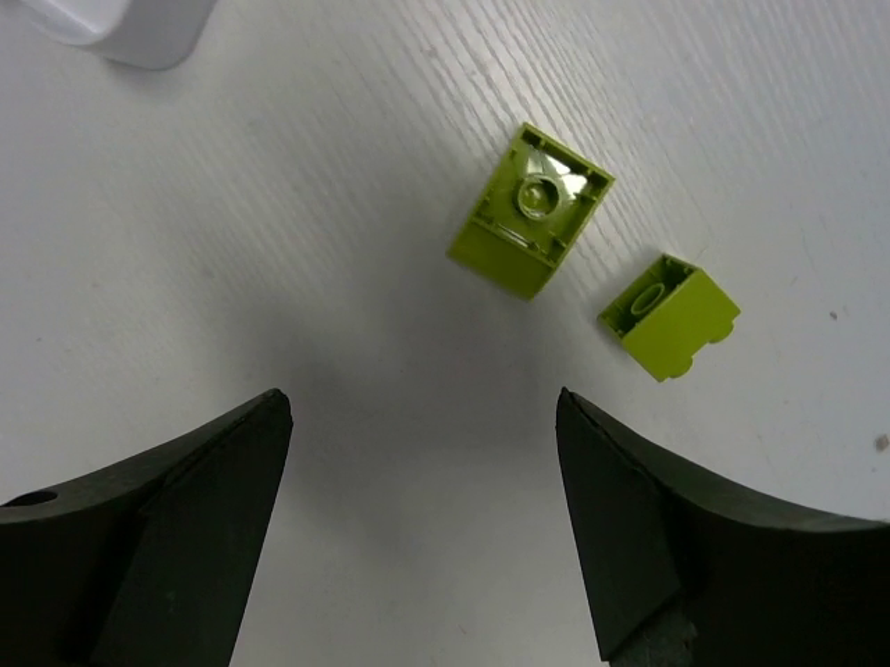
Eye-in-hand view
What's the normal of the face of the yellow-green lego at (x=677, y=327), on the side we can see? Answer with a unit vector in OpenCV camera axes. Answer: [-0.06, 0.27, -0.96]
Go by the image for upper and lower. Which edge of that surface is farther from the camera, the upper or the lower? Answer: lower
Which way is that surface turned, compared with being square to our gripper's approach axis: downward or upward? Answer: up
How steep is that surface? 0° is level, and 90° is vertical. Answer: 0 degrees
